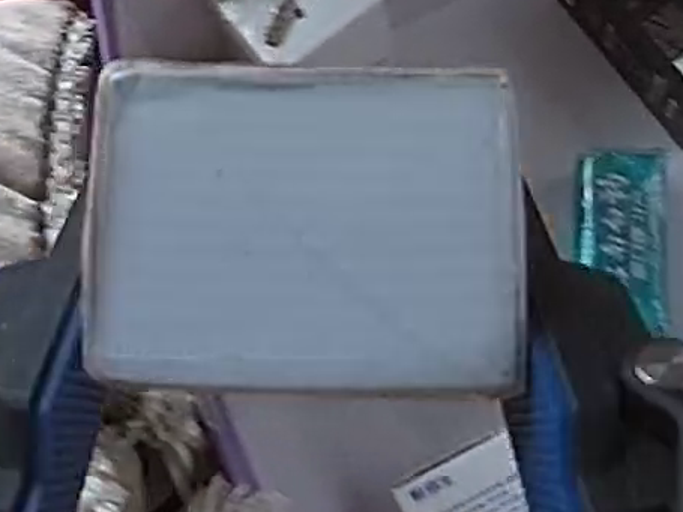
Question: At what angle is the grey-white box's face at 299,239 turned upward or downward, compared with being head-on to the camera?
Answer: Upward by 5°.

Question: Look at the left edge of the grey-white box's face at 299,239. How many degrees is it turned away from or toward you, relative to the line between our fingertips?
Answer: Toward me by 2°.

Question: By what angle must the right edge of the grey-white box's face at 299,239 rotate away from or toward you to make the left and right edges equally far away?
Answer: Turn it toward me by 1°.

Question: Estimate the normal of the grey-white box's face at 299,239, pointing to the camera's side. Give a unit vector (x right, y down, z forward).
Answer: (0.07, -0.06, -1.00)

